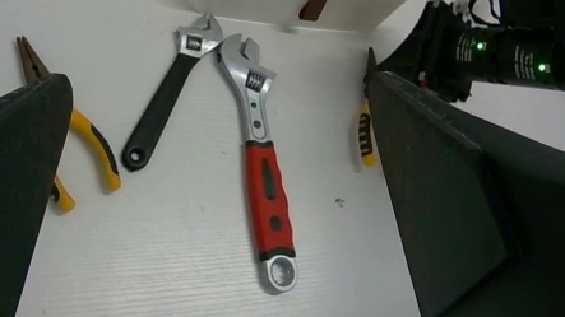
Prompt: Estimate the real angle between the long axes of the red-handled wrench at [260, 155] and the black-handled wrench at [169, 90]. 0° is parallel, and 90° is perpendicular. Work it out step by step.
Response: Ends: lower [282, 292]; upper [241, 33]
Axis, upper to lower (right, down, forward): [0.17, 0.94, -0.29]
Other ends: upper [209, 14]; lower [128, 169]
Other axis, lower to upper: [0.27, -0.84, 0.47]
Result: 28°.

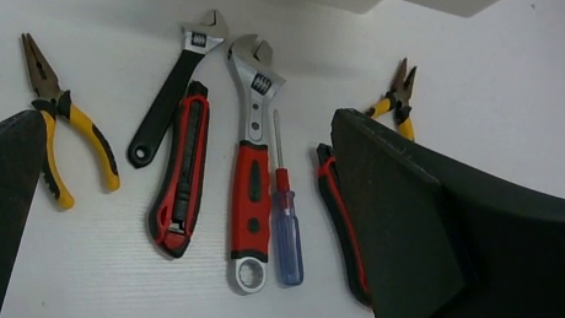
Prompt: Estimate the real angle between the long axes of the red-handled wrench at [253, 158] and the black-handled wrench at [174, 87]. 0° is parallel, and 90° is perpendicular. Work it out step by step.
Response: Ends: upper [258, 35]; lower [246, 292]
Axis, lower to upper (right, down, forward): [0.03, -0.94, 0.34]
Other ends: upper [216, 10]; lower [131, 165]
Other axis, lower to upper: [0.31, -0.84, 0.45]
Result: 18°.

